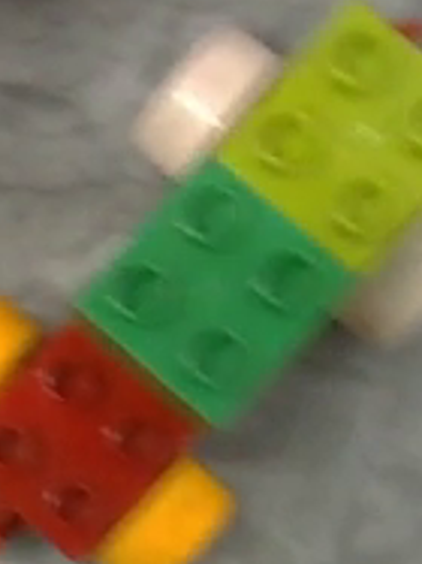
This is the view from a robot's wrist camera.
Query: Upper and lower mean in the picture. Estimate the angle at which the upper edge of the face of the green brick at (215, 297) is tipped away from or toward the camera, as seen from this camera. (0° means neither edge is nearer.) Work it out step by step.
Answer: Normal (right, down, forward): [0.03, -0.17, -0.98]
Result: Away from the camera by 9°.
